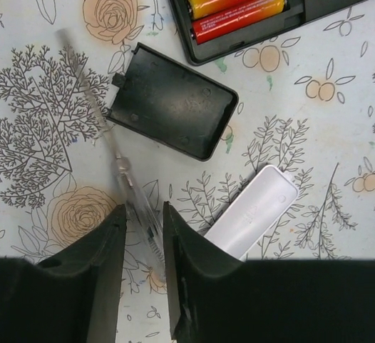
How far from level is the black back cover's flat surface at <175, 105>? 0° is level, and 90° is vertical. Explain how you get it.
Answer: Normal (right, down, forward): (0.18, 0.18, -0.97)
Up: (0.21, 0.20, -0.96)
Result: 2°.
